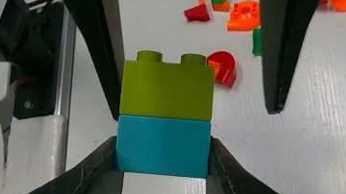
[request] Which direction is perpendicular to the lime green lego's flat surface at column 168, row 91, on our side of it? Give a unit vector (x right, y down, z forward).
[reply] [-0.06, -0.13, -0.99]
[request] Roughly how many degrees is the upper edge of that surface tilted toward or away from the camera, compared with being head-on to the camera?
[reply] 9° away
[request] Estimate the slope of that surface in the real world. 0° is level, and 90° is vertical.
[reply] 23°
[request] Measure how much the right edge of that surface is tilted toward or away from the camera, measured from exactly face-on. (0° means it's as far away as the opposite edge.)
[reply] 4° toward
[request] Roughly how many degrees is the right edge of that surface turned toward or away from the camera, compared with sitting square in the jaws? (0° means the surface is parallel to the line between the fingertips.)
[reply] 2° toward
